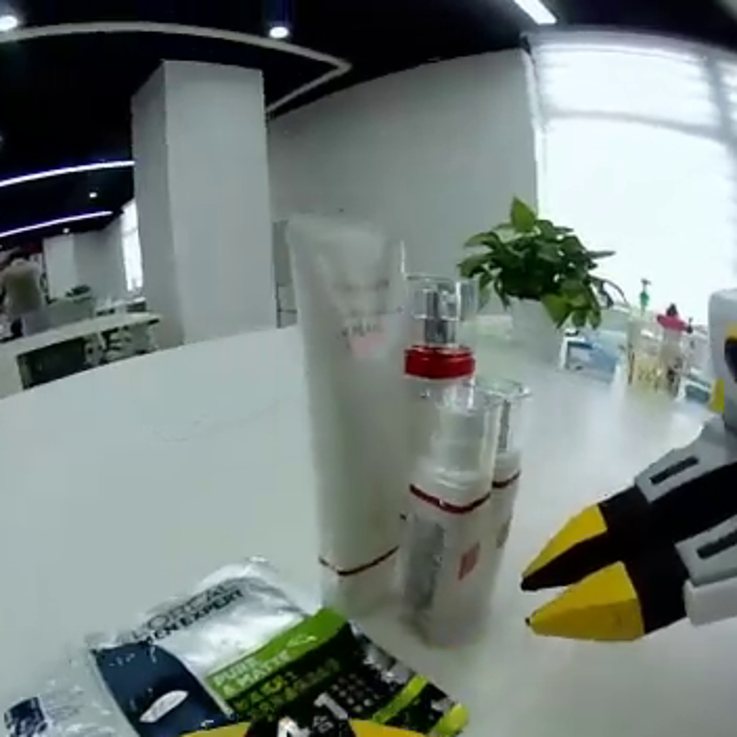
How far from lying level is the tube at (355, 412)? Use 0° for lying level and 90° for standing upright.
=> 86 degrees
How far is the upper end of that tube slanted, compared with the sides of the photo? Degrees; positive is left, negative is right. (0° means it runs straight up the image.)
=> 4
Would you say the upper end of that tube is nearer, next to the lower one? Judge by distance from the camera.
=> Yes
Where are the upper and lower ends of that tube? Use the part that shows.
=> (338, 213) and (363, 614)
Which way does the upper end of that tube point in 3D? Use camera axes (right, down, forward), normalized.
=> (-0.05, -0.98, -0.21)
